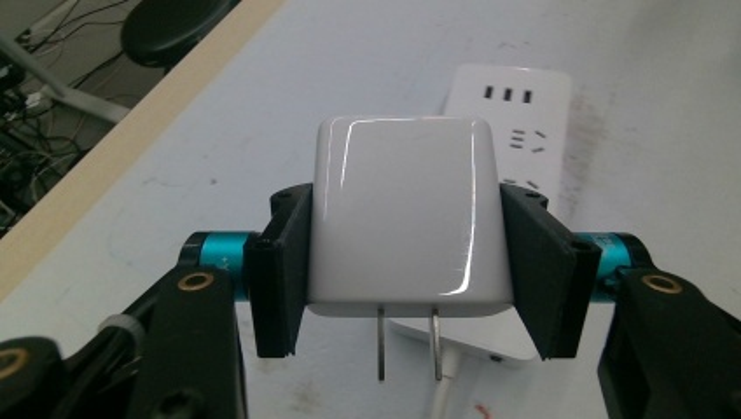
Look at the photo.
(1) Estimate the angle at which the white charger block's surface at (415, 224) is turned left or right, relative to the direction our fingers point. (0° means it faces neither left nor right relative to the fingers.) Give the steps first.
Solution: Normal (right, down, forward): [-0.05, -0.38, -0.92]
Fingers: [0.00, -0.30, 0.95]
Result: left by 3 degrees
